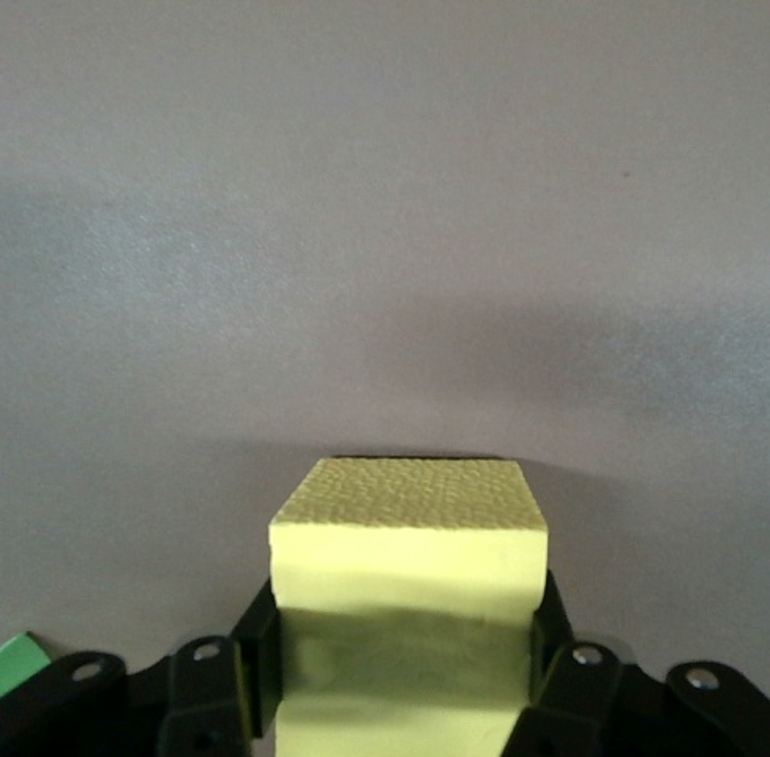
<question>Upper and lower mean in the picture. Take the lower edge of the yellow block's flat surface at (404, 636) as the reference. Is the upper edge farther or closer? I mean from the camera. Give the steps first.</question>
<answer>Normal (right, down, forward): [-0.08, 0.12, -0.99]
Result: closer</answer>
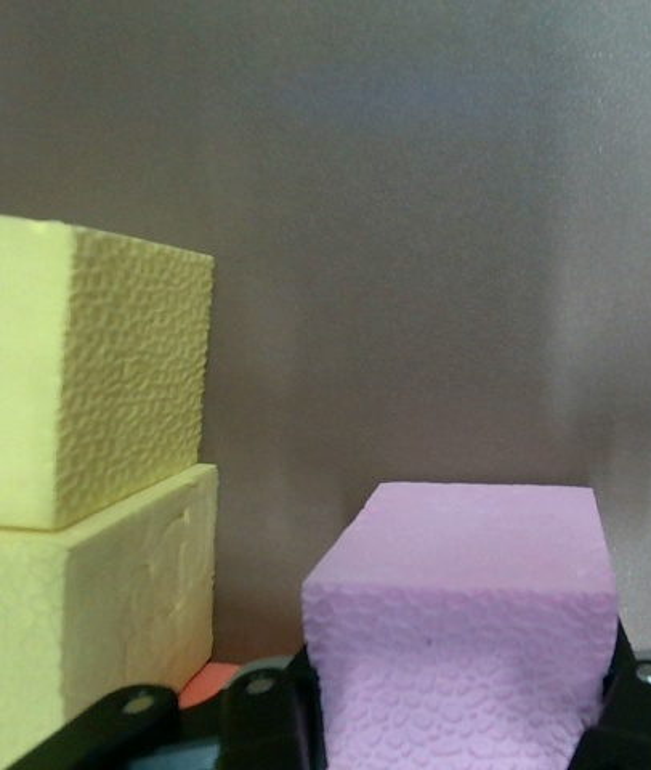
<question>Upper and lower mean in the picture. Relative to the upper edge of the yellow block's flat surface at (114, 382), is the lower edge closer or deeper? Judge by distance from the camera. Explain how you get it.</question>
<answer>Normal (right, down, forward): [0.96, 0.11, -0.24]
Result: deeper</answer>
